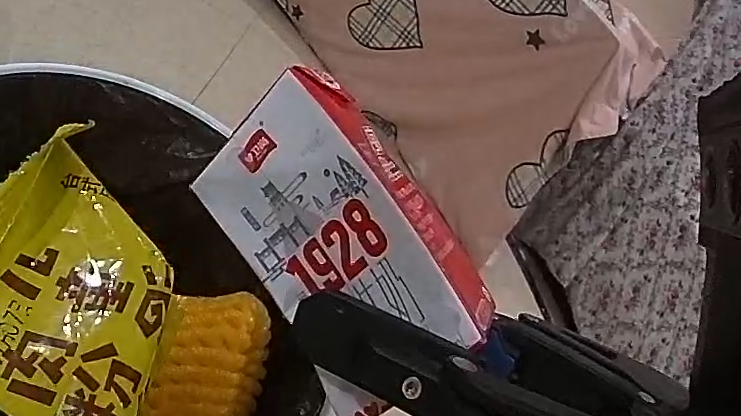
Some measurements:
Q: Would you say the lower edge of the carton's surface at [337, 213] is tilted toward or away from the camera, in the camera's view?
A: Away
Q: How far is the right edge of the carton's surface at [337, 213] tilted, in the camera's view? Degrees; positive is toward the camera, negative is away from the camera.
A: 21
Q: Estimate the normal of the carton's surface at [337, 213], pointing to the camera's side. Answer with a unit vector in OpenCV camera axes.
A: (-0.30, 0.14, -0.95)
